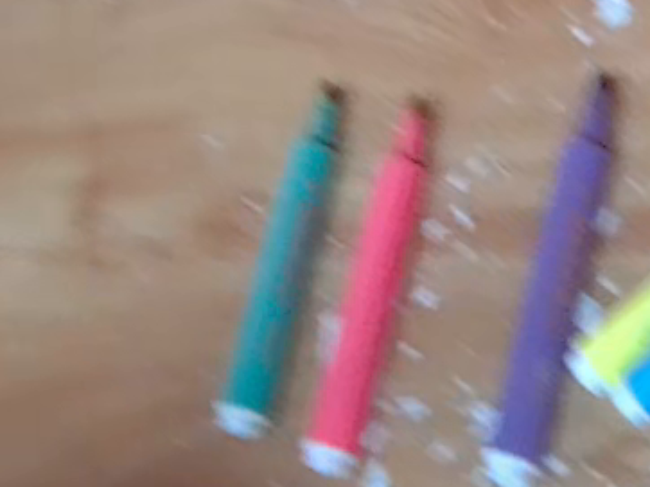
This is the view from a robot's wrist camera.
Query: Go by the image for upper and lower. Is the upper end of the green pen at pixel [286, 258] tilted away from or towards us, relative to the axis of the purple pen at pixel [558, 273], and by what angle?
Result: Away by 3 deg
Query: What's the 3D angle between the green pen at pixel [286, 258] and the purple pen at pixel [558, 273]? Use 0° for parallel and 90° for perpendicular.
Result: 5 deg
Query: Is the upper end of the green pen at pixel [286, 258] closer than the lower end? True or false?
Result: False
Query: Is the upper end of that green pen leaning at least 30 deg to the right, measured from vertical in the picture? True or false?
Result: False
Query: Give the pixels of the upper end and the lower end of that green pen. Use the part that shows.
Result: [332, 85] and [238, 437]
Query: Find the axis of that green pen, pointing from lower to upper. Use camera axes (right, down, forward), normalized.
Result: (0.23, -0.91, 0.35)
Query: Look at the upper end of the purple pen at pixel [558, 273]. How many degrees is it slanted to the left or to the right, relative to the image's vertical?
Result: Right by 14 deg
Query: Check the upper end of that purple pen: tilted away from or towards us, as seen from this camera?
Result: Away
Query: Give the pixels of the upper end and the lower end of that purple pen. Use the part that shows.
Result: [606, 74] and [509, 476]
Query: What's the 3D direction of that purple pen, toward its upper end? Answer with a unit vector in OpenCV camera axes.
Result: (0.30, -0.90, 0.31)
